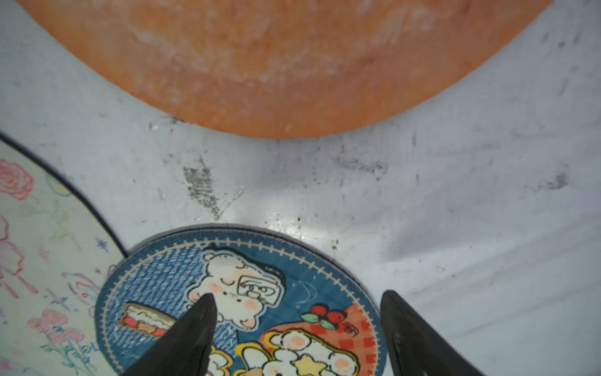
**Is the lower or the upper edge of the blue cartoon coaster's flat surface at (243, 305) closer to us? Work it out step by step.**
Normal (right, down, forward): (-0.02, 0.39, -0.92)
Result: The upper edge.

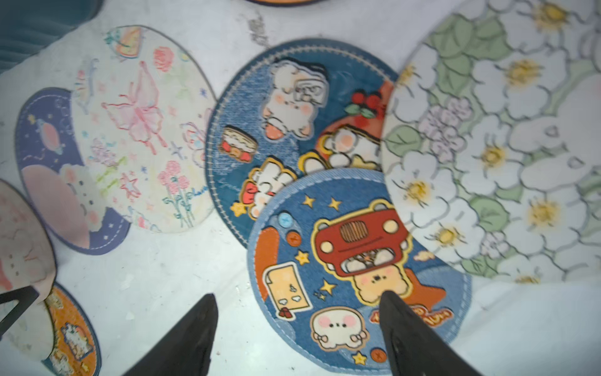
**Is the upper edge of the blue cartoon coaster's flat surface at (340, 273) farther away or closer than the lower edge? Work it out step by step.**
Normal (right, down, forward): (-0.21, 0.24, -0.95)
Result: Closer.

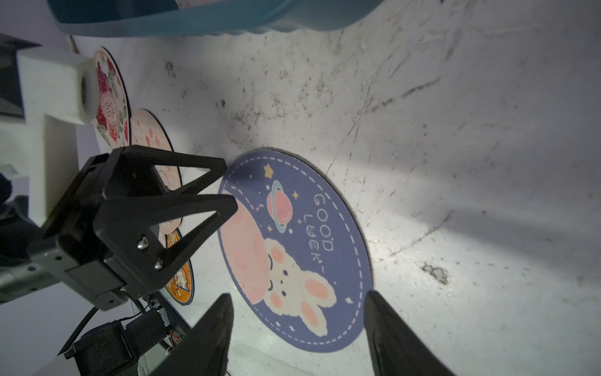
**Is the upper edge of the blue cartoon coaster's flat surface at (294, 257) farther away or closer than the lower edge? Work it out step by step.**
Normal (right, down, forward): (-0.57, 0.25, -0.78)
Result: Closer.

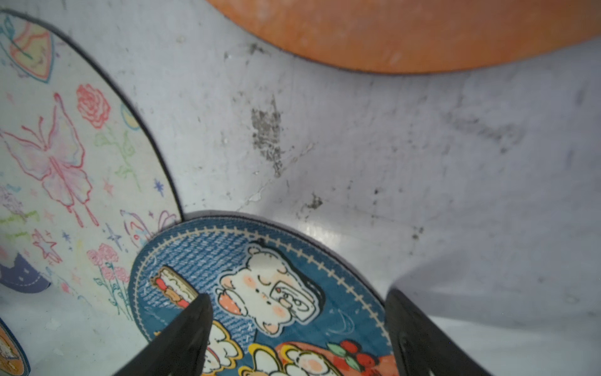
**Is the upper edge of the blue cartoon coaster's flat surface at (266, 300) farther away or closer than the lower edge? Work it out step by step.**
Normal (right, down, forward): (-0.24, 0.36, -0.90)
Result: Closer.

